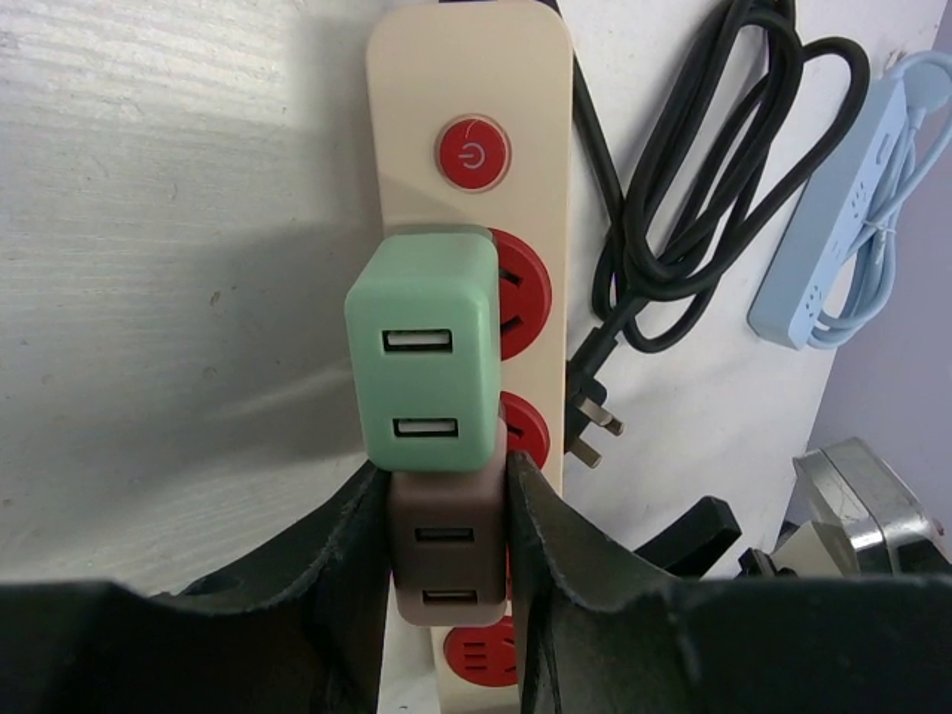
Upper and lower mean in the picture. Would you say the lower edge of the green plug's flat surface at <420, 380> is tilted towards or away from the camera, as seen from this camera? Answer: away
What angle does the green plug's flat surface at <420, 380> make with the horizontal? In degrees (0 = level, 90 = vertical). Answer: 42°
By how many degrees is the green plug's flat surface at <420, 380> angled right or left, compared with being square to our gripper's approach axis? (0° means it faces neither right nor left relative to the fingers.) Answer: 1° left
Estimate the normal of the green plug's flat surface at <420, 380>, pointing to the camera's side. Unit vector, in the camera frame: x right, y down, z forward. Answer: x=-0.01, y=0.43, z=-0.91
